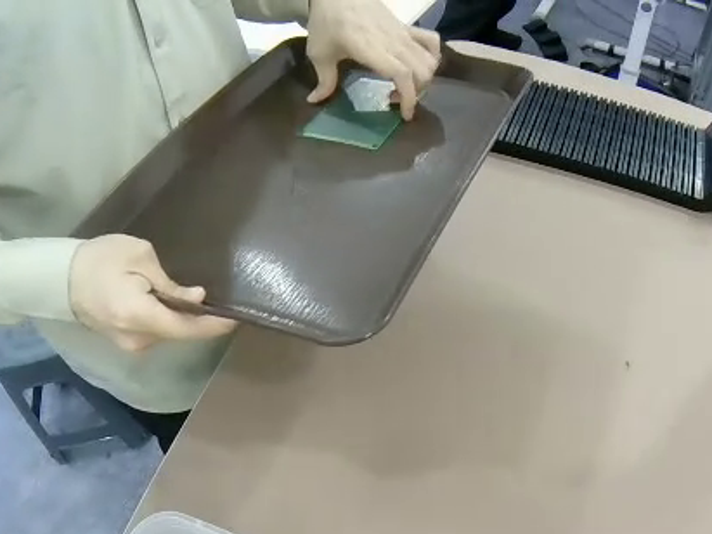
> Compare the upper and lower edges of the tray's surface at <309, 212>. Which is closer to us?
Lower
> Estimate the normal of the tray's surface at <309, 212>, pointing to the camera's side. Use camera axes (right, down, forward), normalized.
(-0.07, -0.69, -0.72)
